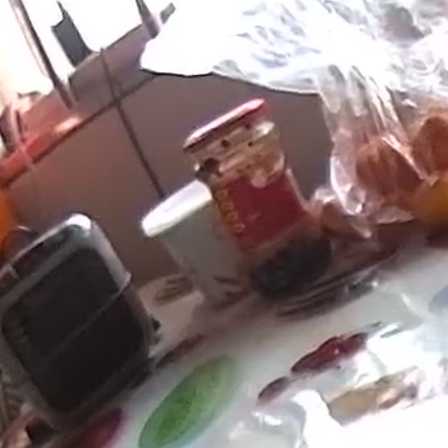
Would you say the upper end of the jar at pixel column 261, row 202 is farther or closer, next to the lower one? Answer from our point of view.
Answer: Closer
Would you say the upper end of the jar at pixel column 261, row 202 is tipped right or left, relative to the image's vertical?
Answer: Left
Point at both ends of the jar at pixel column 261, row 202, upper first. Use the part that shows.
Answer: column 220, row 116 and column 304, row 287
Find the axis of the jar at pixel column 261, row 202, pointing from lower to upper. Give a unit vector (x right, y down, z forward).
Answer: (-0.49, -0.85, -0.18)
